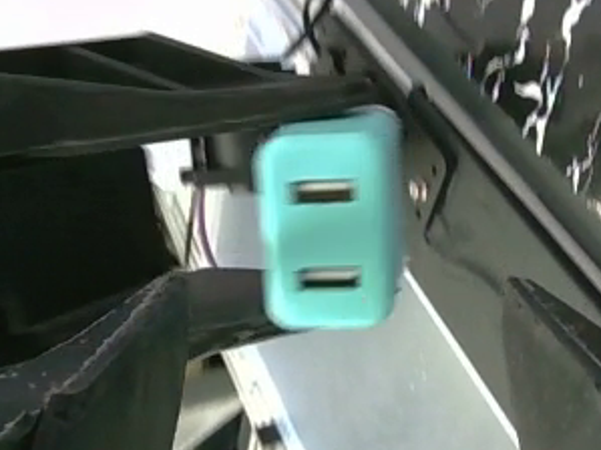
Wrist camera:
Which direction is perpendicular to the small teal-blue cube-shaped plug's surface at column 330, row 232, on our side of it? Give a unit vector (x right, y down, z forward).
(-0.28, 0.27, -0.92)

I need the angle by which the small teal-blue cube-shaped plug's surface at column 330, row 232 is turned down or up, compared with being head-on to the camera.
17 degrees down.

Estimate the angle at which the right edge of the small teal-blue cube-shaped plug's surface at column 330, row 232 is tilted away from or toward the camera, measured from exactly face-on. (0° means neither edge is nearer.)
15 degrees toward.

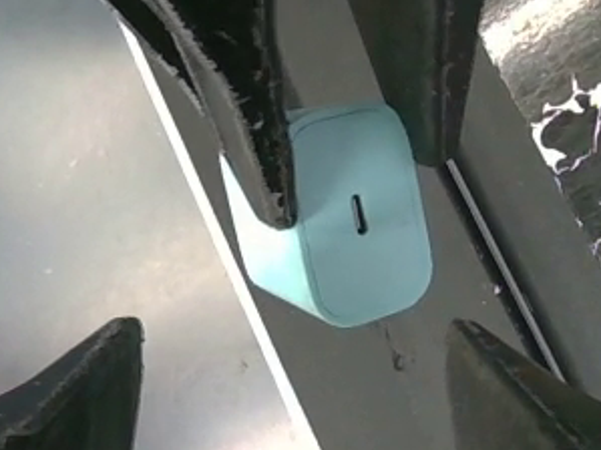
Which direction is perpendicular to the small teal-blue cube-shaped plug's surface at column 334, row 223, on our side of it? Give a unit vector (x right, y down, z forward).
(0.29, 0.10, -0.95)

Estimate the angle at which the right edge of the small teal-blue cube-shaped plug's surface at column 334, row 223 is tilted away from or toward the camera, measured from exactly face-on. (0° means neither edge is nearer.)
19 degrees away.

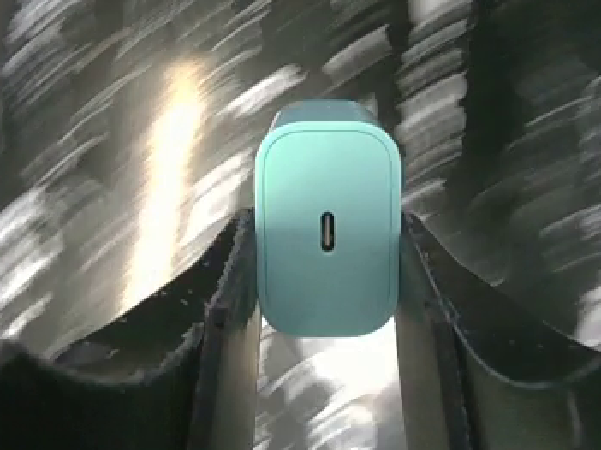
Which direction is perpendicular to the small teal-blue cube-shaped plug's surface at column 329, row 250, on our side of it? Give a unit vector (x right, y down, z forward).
(-0.03, 0.30, -0.95)

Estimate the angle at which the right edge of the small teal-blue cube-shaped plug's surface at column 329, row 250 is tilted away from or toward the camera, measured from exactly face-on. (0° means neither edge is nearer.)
0 degrees.

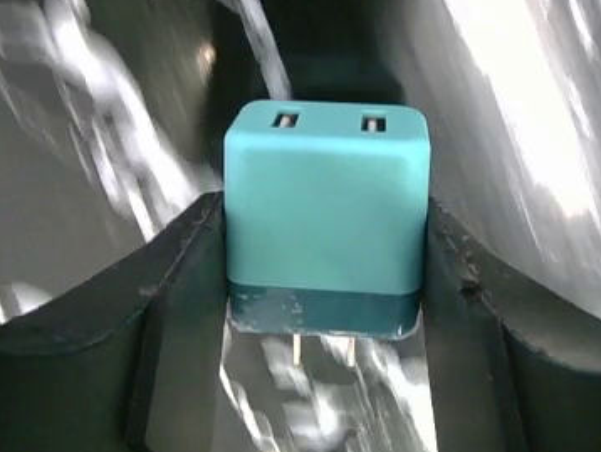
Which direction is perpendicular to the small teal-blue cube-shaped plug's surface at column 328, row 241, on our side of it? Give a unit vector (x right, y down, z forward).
(-0.14, 0.33, -0.93)

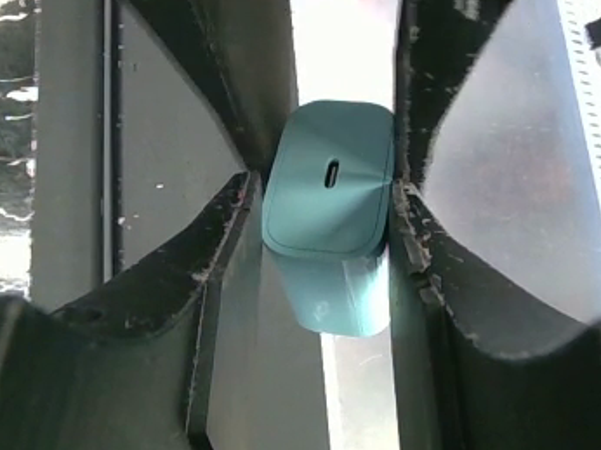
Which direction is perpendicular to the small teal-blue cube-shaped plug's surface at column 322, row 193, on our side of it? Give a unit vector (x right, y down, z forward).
(-0.09, -0.49, -0.87)

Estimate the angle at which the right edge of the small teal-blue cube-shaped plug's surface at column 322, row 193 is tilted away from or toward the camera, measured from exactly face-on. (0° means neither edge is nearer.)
4 degrees toward.

